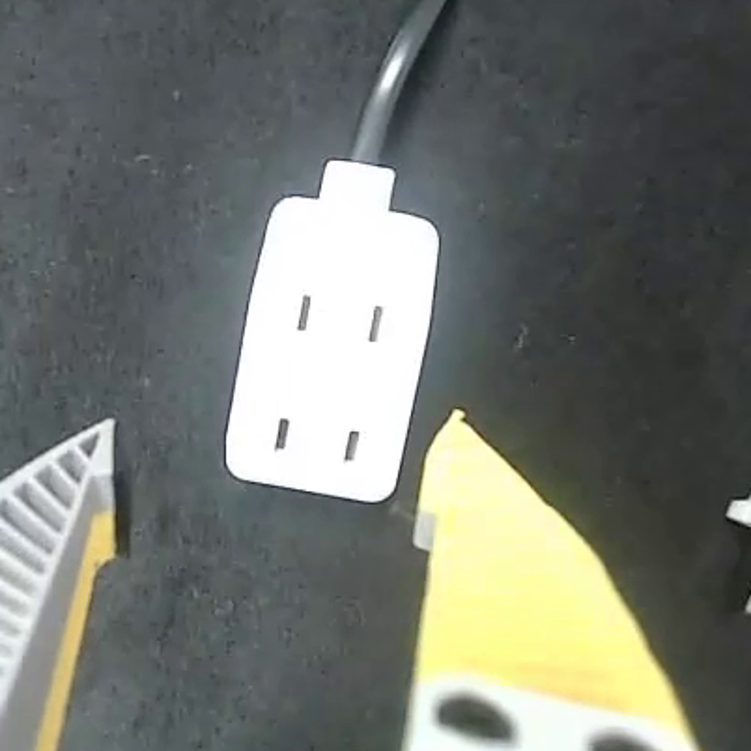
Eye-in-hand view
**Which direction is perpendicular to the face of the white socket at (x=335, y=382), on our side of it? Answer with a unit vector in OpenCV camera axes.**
[0.16, 0.21, -0.96]

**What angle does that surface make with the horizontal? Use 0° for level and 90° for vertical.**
3 deg.

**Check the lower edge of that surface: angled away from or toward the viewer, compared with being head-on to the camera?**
Away.

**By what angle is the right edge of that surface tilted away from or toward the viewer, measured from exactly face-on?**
Away by 7 deg.

